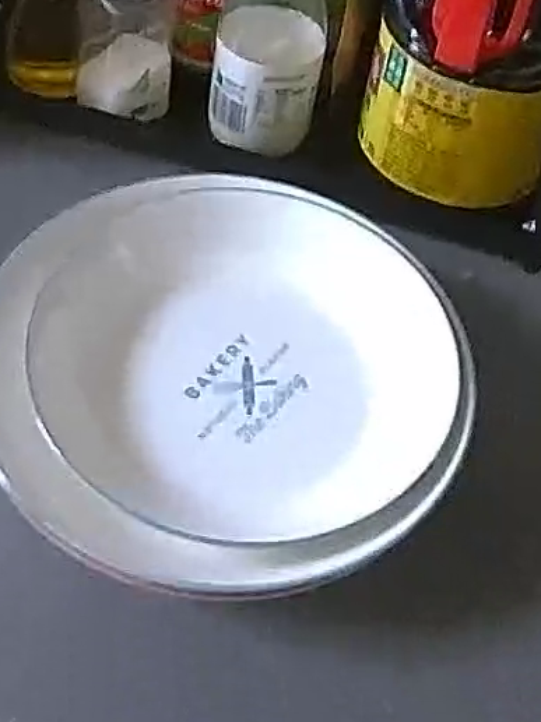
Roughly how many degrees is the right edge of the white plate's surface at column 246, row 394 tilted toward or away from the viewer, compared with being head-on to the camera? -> away from the viewer by 9 deg
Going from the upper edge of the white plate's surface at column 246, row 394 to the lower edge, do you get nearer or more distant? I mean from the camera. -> nearer
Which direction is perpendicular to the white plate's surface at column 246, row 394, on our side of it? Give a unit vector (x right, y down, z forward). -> x=0.15, y=-0.58, z=-0.80
